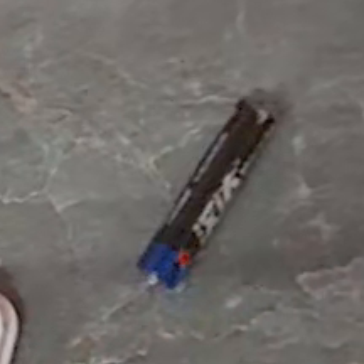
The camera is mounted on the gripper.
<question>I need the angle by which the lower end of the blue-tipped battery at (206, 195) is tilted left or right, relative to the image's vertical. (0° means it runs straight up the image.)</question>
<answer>left by 31 degrees</answer>
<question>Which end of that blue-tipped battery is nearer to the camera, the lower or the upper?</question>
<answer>lower</answer>
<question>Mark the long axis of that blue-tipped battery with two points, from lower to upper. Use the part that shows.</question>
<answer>(154, 283) and (261, 103)</answer>
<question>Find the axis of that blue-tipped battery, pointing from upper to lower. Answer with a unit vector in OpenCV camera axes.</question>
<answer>x=-0.51, y=0.84, z=-0.17</answer>
